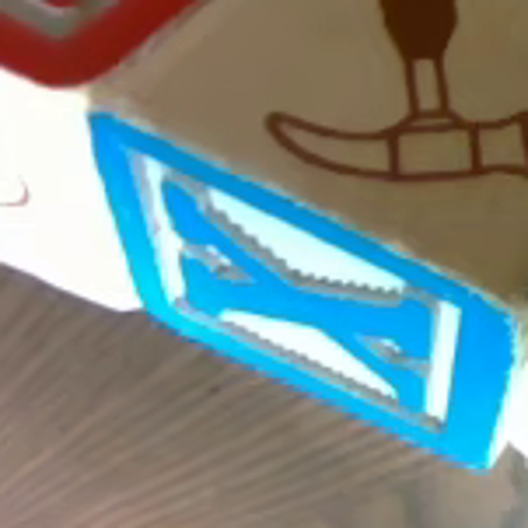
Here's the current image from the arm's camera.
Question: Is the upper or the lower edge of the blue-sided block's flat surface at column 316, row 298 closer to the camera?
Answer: upper

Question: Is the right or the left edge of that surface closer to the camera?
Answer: right

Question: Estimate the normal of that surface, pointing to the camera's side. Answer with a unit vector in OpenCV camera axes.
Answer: x=-0.59, y=0.70, z=-0.40

